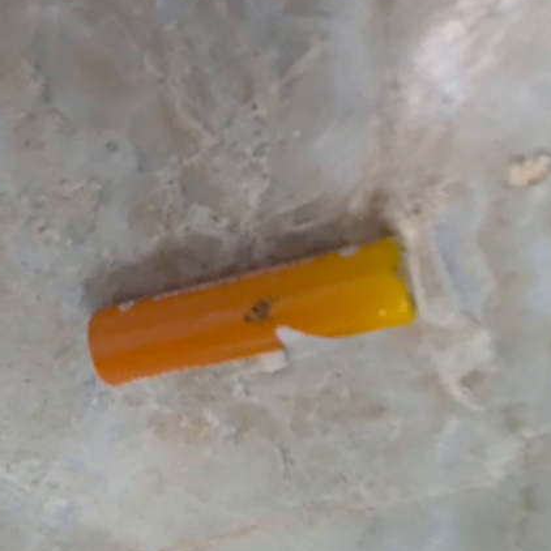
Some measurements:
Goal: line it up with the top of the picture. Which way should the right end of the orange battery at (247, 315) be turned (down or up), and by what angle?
Turn it down by 14°
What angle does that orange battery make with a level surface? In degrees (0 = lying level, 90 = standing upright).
0°
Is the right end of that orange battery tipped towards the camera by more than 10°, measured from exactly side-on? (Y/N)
Y
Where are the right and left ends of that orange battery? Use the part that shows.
(407, 274) and (91, 354)
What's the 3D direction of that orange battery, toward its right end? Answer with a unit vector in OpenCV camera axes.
[0.93, -0.24, -0.28]
